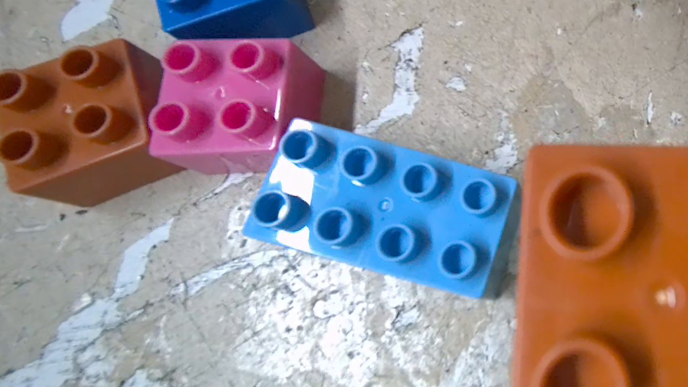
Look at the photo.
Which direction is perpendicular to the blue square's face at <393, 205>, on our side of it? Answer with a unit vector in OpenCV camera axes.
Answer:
x=-0.39, y=-0.24, z=-0.89
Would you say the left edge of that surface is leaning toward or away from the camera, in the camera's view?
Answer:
away
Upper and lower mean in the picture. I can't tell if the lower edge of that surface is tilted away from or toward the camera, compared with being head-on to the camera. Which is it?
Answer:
toward
